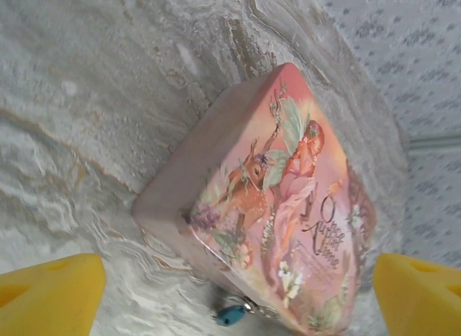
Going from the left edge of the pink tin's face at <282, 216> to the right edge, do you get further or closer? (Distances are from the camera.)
Further
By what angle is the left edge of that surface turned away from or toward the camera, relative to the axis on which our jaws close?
43° toward
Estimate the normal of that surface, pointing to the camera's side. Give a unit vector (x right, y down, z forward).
(0.67, -0.04, -0.74)
